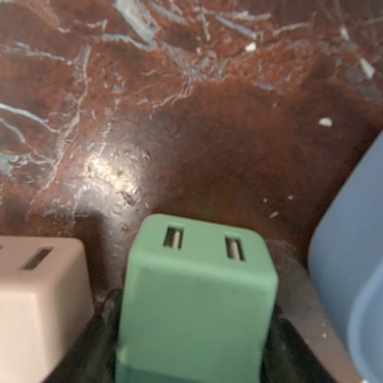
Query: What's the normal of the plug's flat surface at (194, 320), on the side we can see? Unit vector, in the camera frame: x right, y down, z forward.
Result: (-0.01, 0.28, -0.96)
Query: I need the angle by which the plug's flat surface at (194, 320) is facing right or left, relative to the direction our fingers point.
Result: left by 3°
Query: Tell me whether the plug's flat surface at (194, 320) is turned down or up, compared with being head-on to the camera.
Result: down
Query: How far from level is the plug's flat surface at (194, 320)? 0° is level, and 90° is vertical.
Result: 7°
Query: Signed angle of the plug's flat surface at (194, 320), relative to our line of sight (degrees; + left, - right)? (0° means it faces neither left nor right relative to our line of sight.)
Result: 0
